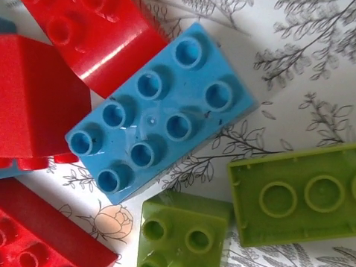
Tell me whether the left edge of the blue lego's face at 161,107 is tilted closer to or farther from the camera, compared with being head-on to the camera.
Farther from the camera.
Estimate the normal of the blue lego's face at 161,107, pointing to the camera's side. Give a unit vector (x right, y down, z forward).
[-0.35, 0.06, -0.94]
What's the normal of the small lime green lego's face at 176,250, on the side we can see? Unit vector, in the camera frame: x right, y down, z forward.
[-0.33, 0.00, -0.95]
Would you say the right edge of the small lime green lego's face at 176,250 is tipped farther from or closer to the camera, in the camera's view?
Closer to the camera.
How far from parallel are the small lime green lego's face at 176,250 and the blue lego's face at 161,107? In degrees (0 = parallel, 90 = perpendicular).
4 deg.
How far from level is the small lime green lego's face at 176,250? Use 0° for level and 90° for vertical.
4 deg.
